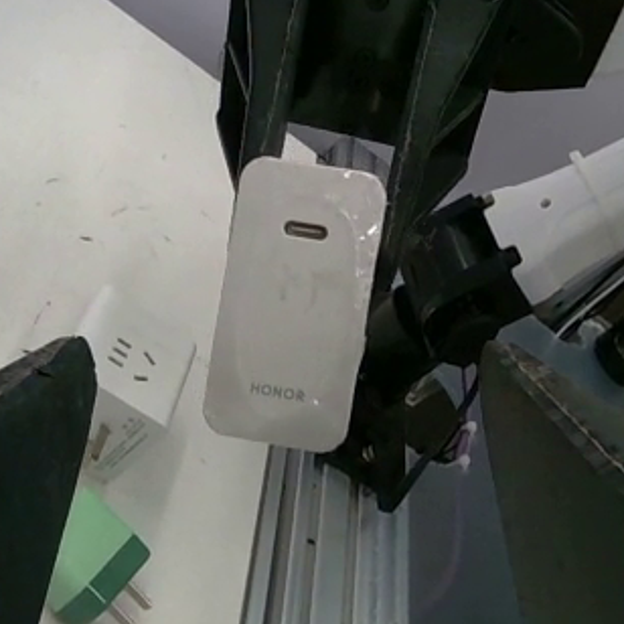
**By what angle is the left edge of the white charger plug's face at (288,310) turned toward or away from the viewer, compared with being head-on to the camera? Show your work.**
Normal (right, down, forward): [-0.09, 0.05, -0.99]
Result: away from the viewer by 7°

